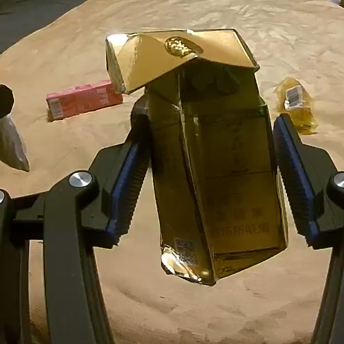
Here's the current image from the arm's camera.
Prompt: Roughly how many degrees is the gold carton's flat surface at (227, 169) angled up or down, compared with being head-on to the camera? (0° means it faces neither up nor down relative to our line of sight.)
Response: down by 10°

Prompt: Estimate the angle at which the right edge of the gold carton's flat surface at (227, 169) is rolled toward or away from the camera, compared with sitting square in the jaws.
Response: away by 6°

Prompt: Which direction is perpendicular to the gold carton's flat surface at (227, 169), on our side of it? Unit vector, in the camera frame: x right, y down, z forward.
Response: [-0.02, 0.18, -0.98]

